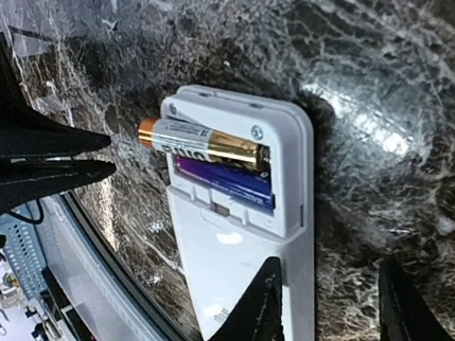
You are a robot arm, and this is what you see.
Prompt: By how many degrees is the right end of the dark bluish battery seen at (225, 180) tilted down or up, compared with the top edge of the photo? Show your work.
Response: Ends: right (277, 197); left (173, 160)
Result: 20 deg down

